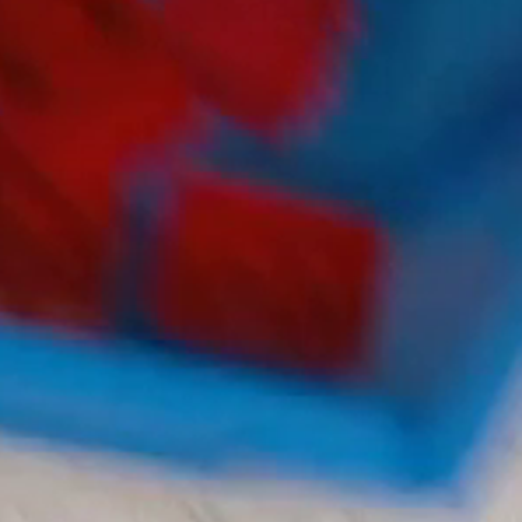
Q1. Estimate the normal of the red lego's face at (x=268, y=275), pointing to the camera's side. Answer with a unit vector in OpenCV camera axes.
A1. x=0.11, y=-0.17, z=-0.98

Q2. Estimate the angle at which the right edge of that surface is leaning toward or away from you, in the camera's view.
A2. away by 7 degrees

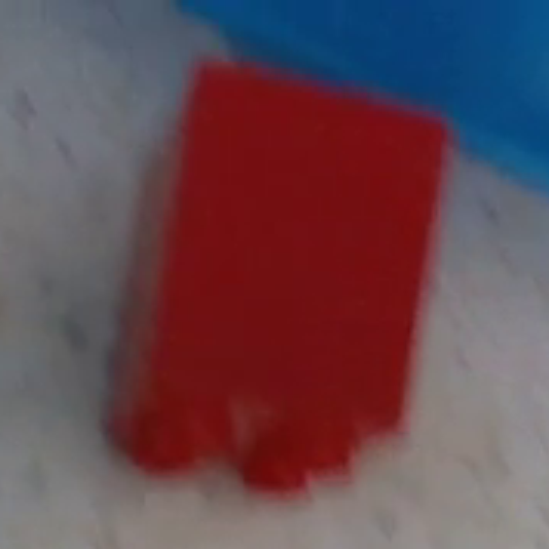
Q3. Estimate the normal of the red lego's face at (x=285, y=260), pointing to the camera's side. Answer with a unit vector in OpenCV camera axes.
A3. x=0.27, y=-0.30, z=-0.92

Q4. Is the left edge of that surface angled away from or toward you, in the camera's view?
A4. toward

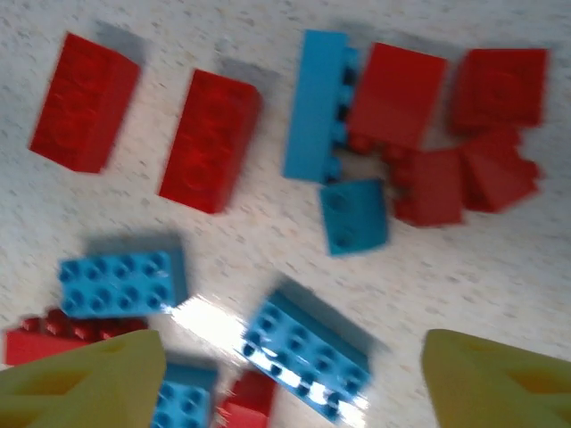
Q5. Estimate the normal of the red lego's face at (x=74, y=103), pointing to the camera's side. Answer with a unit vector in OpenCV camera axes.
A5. x=-0.11, y=0.07, z=-0.99

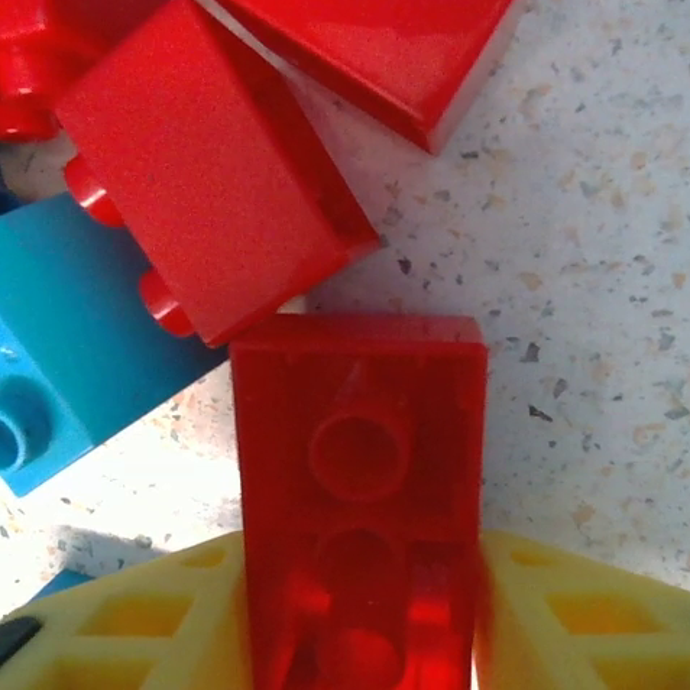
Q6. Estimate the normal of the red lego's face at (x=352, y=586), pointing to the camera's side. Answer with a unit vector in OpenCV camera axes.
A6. x=-0.09, y=0.20, z=-0.98

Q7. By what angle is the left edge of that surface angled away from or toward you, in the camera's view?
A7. away by 6 degrees

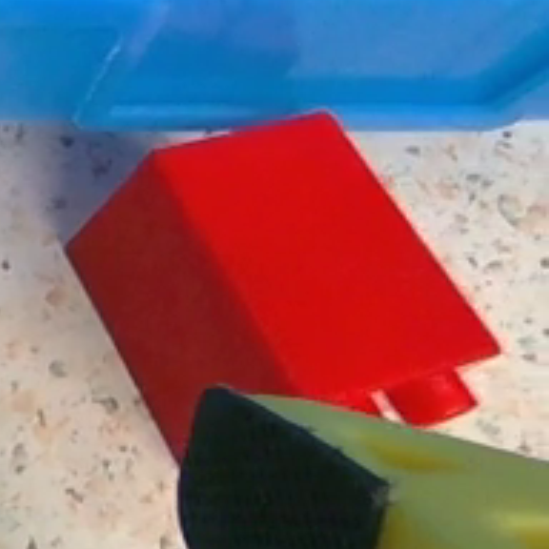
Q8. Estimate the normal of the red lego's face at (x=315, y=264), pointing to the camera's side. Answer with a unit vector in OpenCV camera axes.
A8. x=0.48, y=-0.42, z=-0.77

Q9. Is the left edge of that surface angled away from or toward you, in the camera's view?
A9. toward

